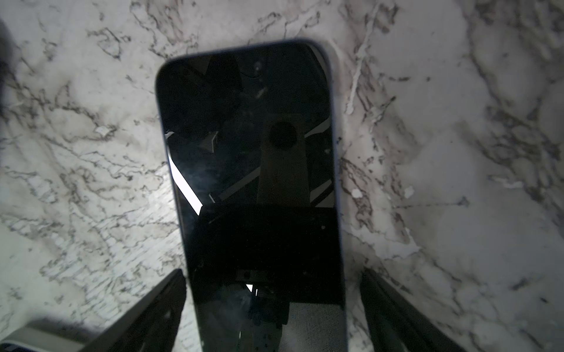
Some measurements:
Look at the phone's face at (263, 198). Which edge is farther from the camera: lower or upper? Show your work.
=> Normal (right, down, forward): (0.00, 0.19, -0.98)
Result: the lower edge
